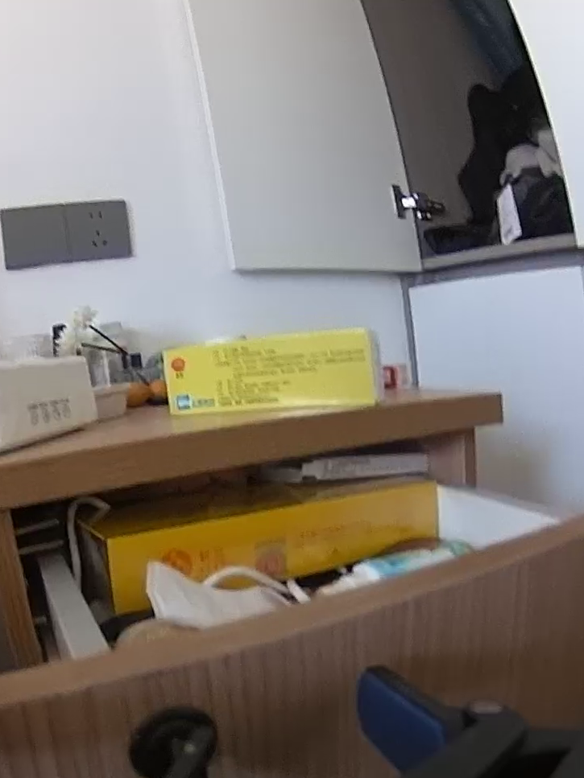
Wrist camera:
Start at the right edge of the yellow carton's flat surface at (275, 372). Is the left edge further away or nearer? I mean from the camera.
Further away

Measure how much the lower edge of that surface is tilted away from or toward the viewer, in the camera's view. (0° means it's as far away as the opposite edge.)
Away from the viewer by 3°

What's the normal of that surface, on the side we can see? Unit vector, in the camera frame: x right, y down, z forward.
(-0.30, 0.08, -0.95)

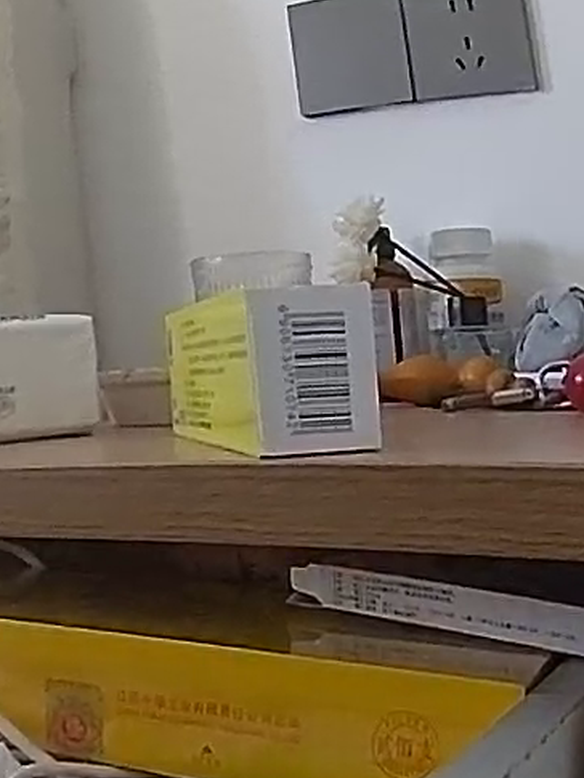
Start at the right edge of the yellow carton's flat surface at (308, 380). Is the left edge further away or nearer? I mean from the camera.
Nearer

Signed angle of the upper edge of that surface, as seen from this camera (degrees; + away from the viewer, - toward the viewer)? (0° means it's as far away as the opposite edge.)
1

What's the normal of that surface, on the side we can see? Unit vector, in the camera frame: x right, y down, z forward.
(0.22, -0.01, -0.98)

